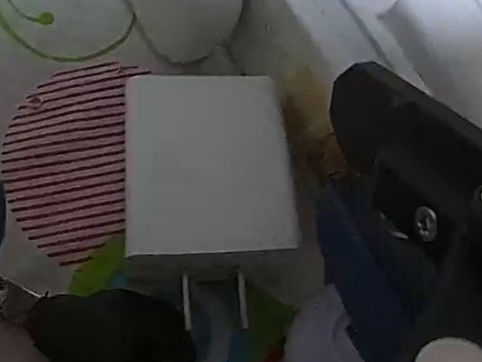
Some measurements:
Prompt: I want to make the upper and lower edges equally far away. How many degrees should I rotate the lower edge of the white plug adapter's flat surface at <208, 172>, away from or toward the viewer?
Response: Turn it away from the viewer by 23 degrees

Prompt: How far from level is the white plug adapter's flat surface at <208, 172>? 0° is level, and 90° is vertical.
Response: 1 degree

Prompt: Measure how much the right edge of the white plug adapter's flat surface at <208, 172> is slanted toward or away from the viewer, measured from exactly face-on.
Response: Away by 8 degrees

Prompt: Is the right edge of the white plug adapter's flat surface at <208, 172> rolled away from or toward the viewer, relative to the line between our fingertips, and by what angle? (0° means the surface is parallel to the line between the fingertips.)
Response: Away by 2 degrees

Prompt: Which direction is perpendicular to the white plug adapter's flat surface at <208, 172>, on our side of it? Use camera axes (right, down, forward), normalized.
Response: (0.18, -0.38, -0.91)

